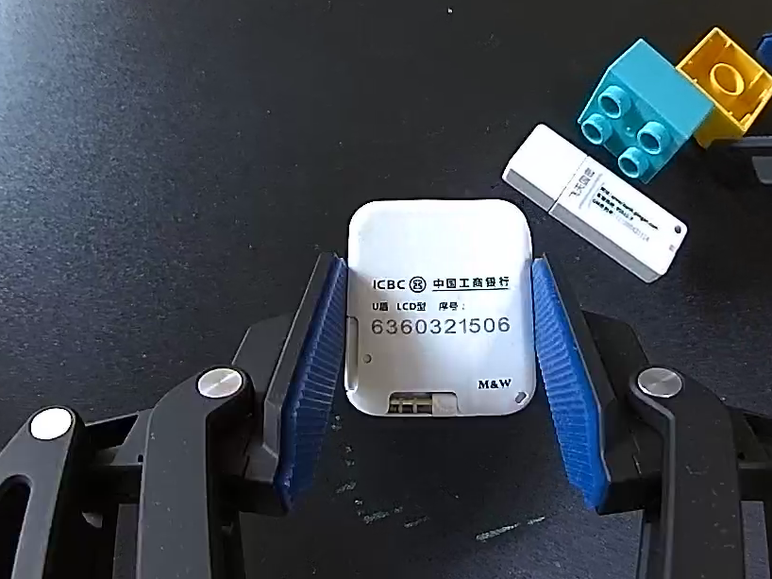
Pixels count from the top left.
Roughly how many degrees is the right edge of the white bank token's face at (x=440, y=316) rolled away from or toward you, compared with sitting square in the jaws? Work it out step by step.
Normal (right, down, forward): (-0.08, -0.16, -0.98)
Line between the fingertips: (1.00, 0.02, -0.08)
Result: 0 degrees
